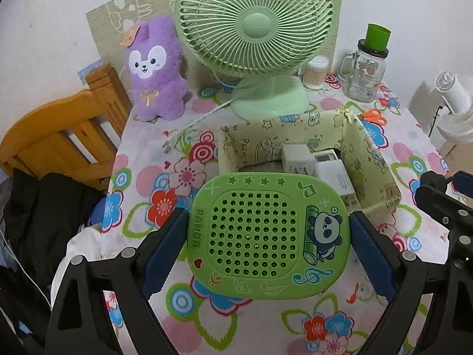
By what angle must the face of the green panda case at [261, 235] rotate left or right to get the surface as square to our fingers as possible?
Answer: turn it right by 2°
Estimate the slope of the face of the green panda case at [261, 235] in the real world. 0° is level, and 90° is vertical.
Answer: 9°
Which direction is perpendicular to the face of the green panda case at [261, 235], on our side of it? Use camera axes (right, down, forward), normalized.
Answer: [-0.14, -0.37, -0.92]
